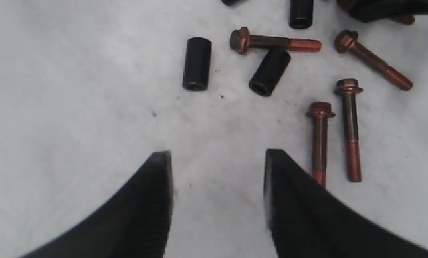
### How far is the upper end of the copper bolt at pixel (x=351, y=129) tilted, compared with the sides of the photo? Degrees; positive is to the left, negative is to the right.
4

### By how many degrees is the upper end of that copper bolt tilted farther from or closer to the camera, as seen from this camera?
farther by 1 degree

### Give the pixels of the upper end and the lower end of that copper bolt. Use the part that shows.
(x=347, y=78) and (x=355, y=182)

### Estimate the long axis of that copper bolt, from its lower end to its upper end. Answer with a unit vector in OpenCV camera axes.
[0.00, -1.00, 0.02]

